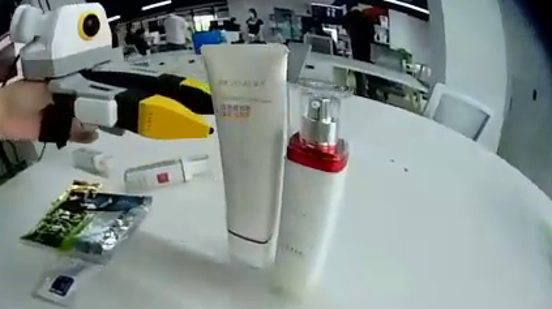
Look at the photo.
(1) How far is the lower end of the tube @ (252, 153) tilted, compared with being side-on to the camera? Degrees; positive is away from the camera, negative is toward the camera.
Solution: 24
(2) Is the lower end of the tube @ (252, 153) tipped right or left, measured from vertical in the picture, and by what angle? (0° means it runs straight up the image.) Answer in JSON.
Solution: {"direction": "right", "degrees": 3}
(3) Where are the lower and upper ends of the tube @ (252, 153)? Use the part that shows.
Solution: (252, 266) and (240, 43)
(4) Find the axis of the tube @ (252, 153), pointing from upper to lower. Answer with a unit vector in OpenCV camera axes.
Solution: [-0.02, 0.94, 0.35]
